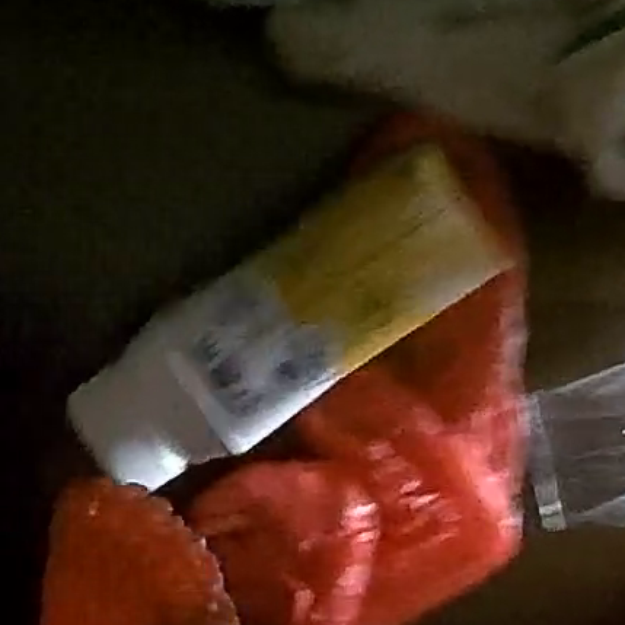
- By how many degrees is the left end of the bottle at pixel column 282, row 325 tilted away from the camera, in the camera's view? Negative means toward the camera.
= 7
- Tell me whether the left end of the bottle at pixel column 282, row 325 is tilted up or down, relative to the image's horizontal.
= down
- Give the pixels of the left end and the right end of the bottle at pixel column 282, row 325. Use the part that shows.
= column 94, row 458 and column 470, row 192
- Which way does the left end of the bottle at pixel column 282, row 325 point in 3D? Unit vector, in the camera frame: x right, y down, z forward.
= x=-0.81, y=0.58, z=0.08
